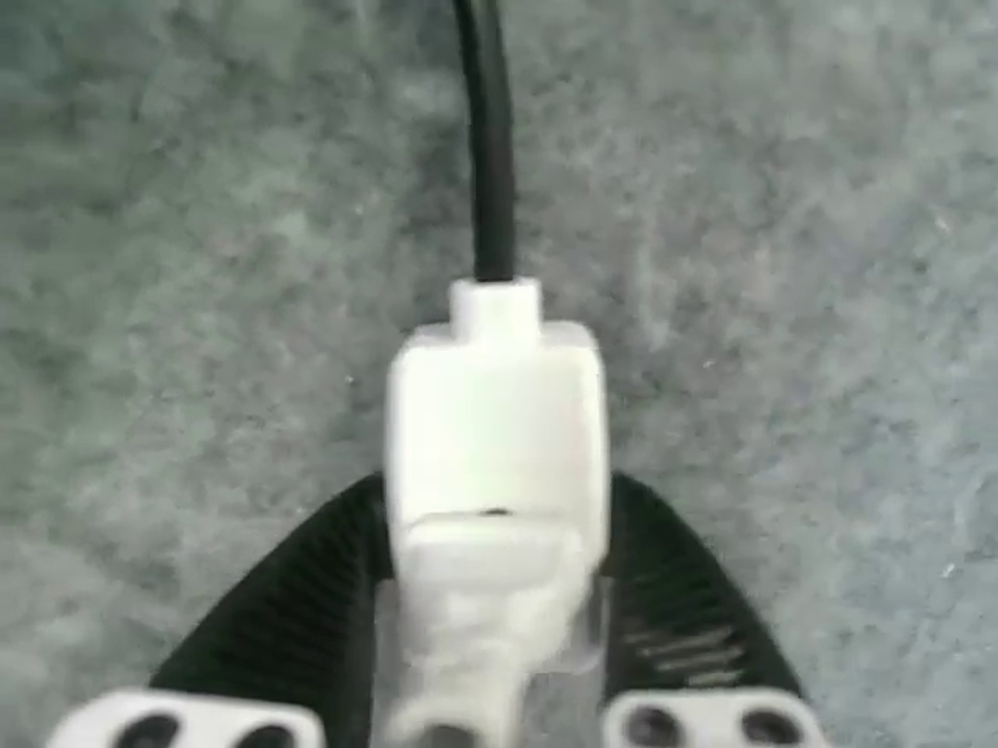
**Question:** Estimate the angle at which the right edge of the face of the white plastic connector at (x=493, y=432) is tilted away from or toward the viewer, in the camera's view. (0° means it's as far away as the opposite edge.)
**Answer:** 3° toward the viewer

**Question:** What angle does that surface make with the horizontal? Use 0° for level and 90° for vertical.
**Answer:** 10°

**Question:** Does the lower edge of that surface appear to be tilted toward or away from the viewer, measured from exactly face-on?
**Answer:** away from the viewer

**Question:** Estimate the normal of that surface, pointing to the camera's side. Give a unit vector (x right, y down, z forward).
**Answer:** [-0.05, 0.33, -0.94]

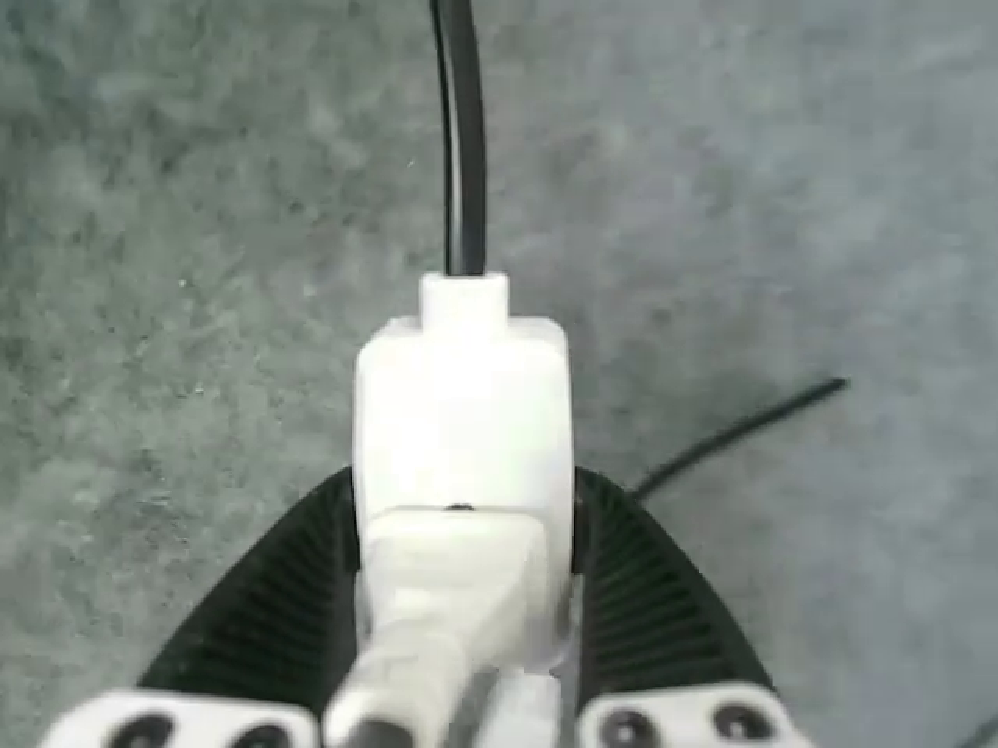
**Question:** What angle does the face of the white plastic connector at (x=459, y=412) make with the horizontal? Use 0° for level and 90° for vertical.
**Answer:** 14°

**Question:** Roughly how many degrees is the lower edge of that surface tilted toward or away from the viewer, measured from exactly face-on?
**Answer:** 11° away from the viewer

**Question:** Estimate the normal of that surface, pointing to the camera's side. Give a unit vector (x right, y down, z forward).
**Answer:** [0.02, 0.15, -0.99]

